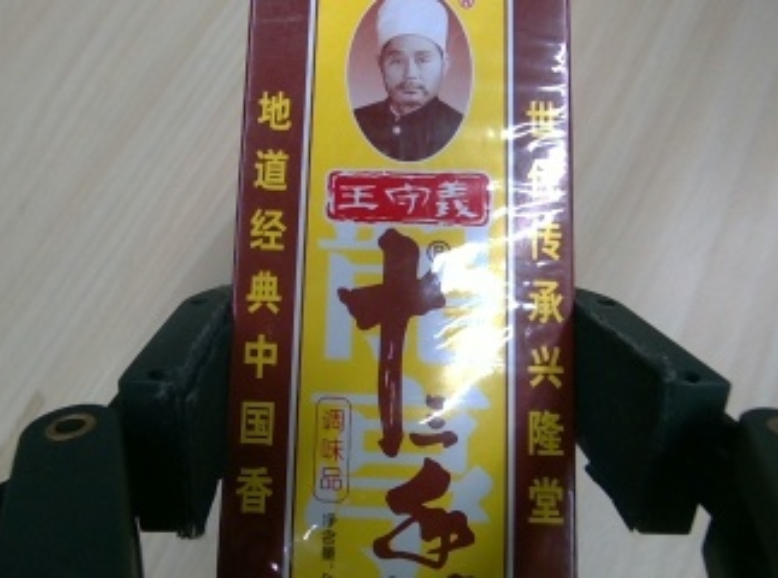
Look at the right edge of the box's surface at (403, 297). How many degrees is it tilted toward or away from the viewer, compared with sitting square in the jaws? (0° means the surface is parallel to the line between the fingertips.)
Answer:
Away from the viewer by 1 degree.
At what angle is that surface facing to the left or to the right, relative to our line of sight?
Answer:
To the right by 7 degrees.
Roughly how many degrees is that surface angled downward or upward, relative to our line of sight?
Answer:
Upward by 6 degrees.
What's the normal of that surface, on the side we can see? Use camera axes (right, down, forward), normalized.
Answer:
(0.09, -0.13, -0.99)
